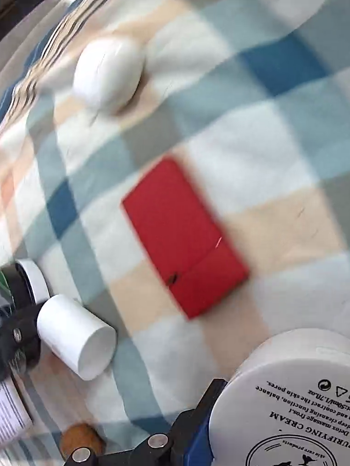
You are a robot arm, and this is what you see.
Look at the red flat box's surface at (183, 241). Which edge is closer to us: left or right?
Right.

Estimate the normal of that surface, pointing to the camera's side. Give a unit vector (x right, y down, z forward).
x=-0.53, y=-0.05, z=-0.85

